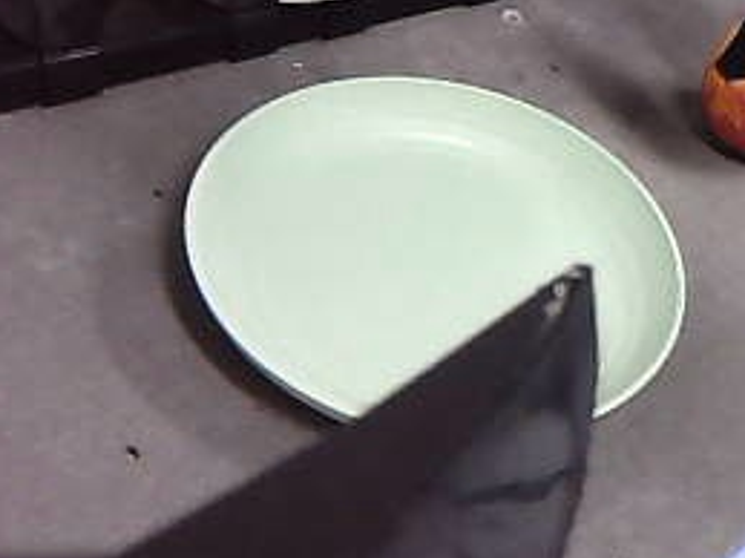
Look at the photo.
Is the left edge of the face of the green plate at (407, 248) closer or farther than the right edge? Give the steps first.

Normal (right, down, forward): x=0.22, y=-0.65, z=-0.72
Result: Closer.

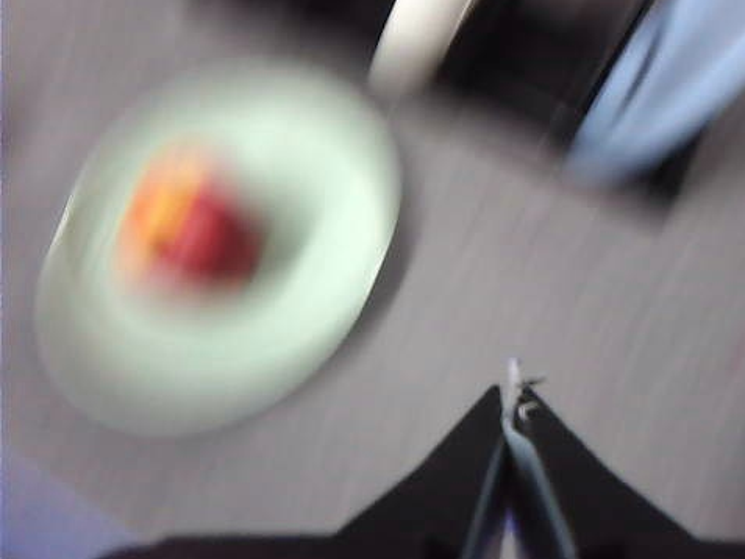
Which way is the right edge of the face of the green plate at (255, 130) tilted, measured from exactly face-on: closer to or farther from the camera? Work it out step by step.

Normal (right, down, forward): x=-0.17, y=-0.47, z=-0.87
Result: Closer to the camera.

